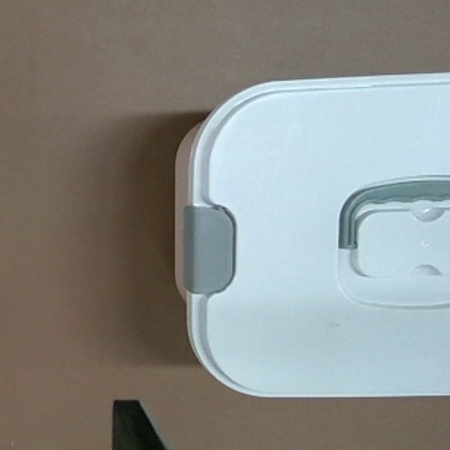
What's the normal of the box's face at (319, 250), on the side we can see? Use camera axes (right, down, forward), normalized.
x=0.35, y=0.17, z=-0.92
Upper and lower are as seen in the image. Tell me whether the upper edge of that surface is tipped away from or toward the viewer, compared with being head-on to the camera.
Toward.
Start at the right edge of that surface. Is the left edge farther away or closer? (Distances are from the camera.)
Closer.
